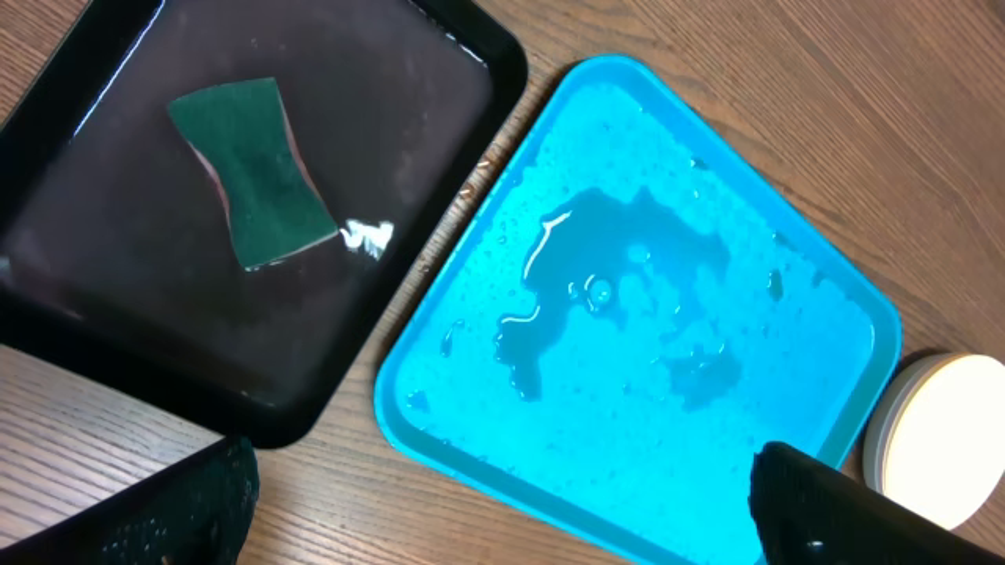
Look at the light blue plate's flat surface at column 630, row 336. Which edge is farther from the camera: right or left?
the right edge
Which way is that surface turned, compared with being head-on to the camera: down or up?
down
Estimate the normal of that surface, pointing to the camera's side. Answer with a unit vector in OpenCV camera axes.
x=0.32, y=0.13, z=-0.94
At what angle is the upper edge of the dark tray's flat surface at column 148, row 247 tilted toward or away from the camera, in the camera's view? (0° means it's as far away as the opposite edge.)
5 degrees toward the camera
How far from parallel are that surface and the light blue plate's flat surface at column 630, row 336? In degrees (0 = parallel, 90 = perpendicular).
1 degree
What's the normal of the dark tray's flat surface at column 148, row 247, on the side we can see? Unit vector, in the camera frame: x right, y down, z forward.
x=0.33, y=0.14, z=-0.93
